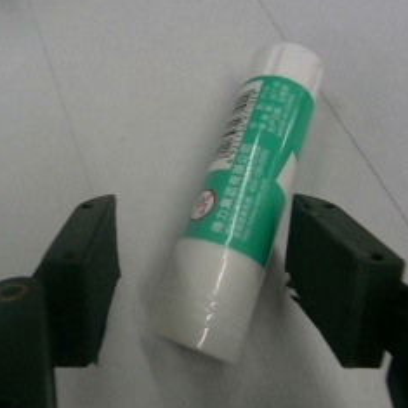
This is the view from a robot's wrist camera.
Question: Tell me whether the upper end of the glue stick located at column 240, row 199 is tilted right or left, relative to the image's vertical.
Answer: Right

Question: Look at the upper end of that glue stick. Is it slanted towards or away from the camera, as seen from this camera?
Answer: Away

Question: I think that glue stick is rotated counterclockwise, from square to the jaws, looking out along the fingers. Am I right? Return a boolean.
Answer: False

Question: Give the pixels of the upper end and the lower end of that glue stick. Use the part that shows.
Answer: column 291, row 43 and column 191, row 348

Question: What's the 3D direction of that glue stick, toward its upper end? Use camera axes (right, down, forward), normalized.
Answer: (0.32, -0.89, 0.34)

